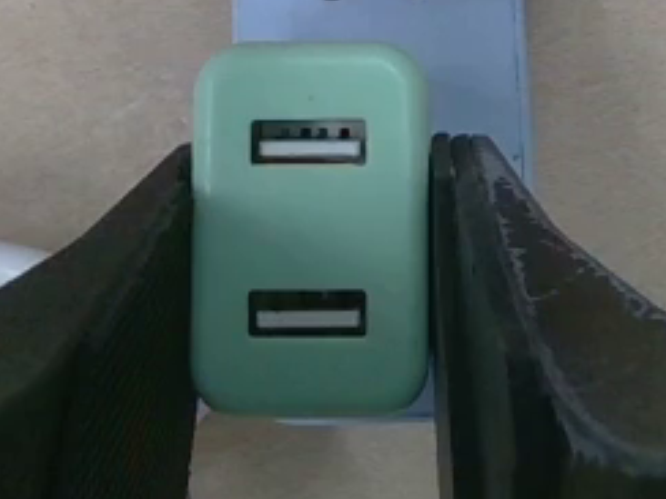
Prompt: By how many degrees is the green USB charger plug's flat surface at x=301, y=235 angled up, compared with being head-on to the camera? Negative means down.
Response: -3

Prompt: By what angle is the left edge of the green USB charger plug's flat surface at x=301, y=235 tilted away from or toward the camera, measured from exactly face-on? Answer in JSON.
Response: {"direction": "away", "degrees": 9}

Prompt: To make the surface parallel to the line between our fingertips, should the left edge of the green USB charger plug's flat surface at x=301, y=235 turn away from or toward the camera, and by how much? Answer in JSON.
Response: {"turn": "toward", "degrees": 5}

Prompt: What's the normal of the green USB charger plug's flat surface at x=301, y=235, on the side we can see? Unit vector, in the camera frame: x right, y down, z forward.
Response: x=-0.14, y=0.06, z=-0.99

